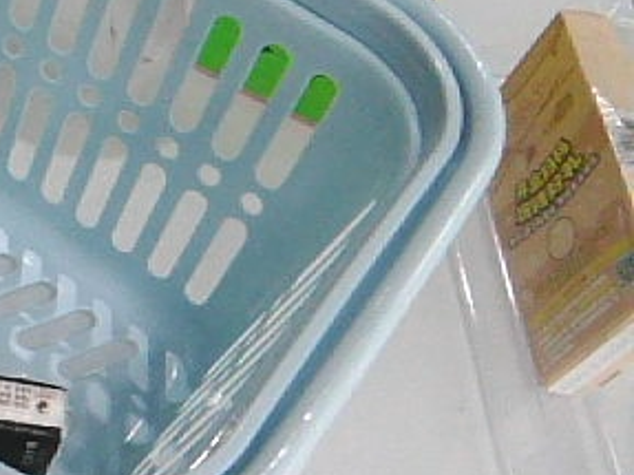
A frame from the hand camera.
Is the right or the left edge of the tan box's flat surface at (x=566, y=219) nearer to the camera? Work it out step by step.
Normal (right, down, forward): [-0.91, -0.12, -0.40]
Result: The right edge
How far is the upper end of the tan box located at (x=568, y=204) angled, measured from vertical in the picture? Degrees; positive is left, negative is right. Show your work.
Ends: upper (x=564, y=12); lower (x=572, y=392)
Result: 1
